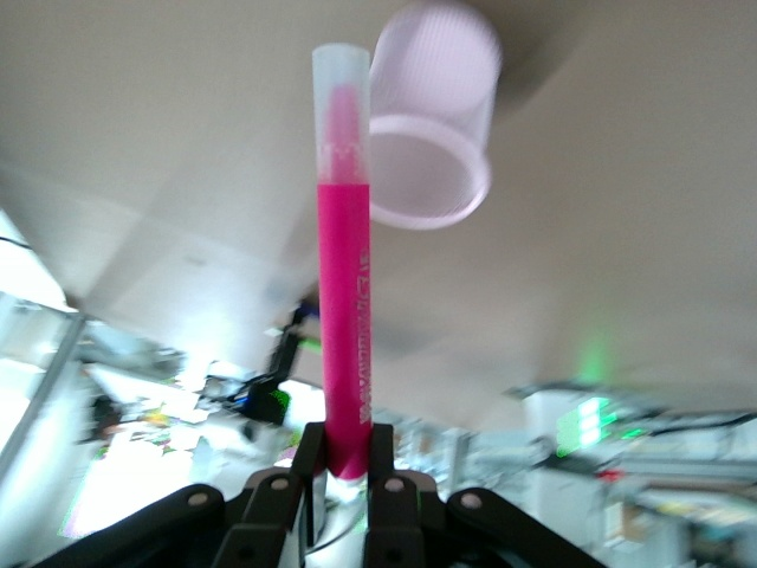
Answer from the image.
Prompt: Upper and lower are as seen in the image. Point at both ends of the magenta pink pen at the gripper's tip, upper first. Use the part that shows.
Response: (340, 44) and (349, 501)

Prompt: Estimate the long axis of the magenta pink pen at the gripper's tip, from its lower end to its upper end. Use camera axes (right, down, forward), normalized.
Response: x=0.00, y=-0.97, z=-0.25

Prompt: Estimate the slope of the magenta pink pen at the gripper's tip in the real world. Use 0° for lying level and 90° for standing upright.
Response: 48°

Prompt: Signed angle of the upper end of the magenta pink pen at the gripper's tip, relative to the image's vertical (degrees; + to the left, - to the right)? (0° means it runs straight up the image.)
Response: 1

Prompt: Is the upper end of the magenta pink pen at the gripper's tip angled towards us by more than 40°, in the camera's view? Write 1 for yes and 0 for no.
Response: 0

